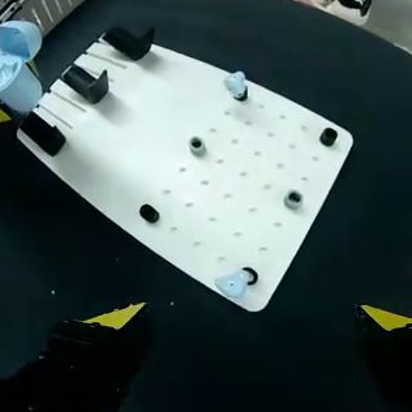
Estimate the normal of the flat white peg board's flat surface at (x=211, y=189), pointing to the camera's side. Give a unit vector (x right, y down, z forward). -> [-0.12, -0.28, -0.95]
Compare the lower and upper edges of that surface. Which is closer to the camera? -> The lower edge.
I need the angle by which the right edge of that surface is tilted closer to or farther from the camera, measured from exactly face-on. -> 6° closer to the camera.
